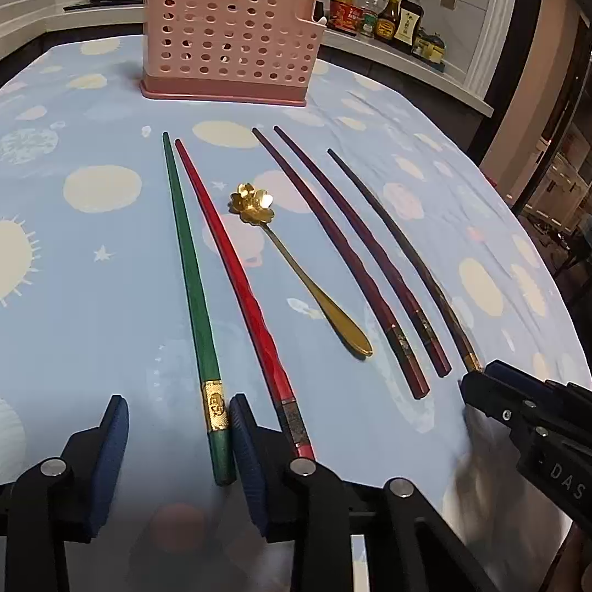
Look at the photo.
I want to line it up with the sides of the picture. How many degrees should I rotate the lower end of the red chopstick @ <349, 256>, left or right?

Turn it left by 32°.

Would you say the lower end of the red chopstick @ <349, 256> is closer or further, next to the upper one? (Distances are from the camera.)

Closer.

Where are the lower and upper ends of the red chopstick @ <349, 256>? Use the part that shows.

<423, 396> and <253, 128>

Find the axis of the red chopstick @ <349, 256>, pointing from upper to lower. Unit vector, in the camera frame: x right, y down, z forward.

[0.40, 0.80, -0.46]

